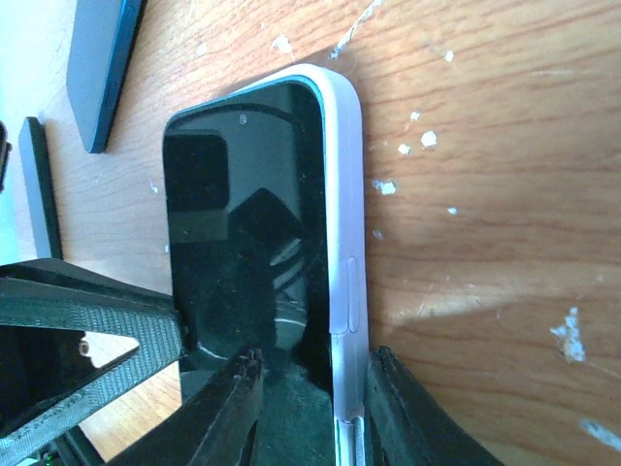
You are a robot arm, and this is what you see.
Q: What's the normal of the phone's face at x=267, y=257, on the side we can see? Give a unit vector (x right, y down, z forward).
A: [-0.66, 0.09, -0.75]
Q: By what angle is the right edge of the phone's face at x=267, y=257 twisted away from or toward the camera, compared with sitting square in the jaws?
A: 40° toward the camera.
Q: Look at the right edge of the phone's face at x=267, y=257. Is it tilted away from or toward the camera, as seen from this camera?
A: Toward the camera.
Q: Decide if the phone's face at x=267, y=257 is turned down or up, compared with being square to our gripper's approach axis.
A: Up.
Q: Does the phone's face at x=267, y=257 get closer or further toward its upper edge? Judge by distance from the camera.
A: Closer.
